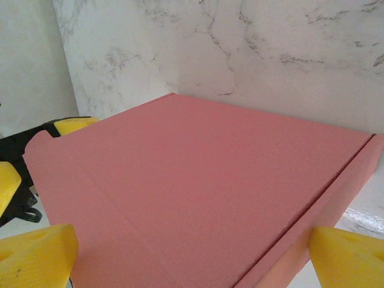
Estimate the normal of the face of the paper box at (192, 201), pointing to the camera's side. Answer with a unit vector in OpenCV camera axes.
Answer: x=-0.17, y=-0.87, z=-0.47
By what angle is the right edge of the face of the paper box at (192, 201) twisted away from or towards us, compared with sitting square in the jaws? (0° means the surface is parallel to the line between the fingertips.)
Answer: towards by 9 deg
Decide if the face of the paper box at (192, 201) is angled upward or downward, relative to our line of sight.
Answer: up
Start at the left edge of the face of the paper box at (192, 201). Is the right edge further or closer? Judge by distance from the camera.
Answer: closer
